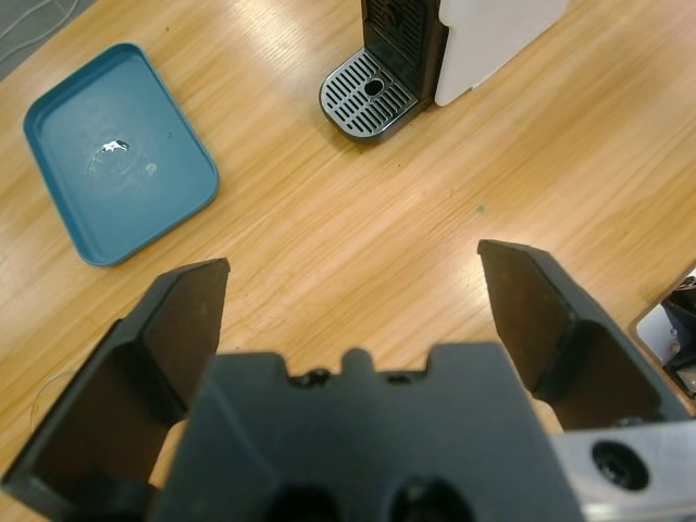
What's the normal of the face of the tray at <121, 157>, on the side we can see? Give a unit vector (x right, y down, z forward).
(-0.10, -0.20, -0.97)

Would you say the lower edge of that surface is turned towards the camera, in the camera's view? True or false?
true

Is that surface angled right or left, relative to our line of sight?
left

